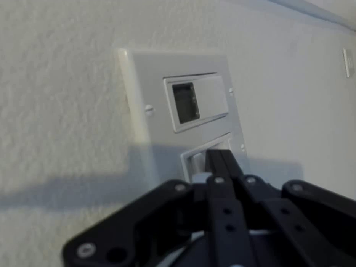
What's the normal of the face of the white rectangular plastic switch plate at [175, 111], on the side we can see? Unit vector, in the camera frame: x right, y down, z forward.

(0.76, -0.10, -0.64)

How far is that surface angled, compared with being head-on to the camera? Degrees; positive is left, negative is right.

-50

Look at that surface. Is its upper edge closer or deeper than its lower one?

Deeper.

